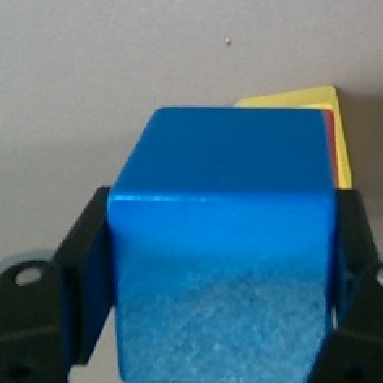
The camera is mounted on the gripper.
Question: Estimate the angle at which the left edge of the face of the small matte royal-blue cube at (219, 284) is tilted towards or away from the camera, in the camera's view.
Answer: away from the camera by 8 degrees

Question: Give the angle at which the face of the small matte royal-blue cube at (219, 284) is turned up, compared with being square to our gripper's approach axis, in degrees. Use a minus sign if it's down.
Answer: 2

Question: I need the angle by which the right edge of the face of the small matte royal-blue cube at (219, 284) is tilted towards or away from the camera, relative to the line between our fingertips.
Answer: towards the camera by 3 degrees

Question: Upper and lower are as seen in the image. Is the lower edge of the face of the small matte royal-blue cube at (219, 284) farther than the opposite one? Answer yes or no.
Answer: yes

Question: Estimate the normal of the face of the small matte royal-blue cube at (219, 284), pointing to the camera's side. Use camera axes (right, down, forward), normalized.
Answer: [-0.17, 0.37, -0.91]

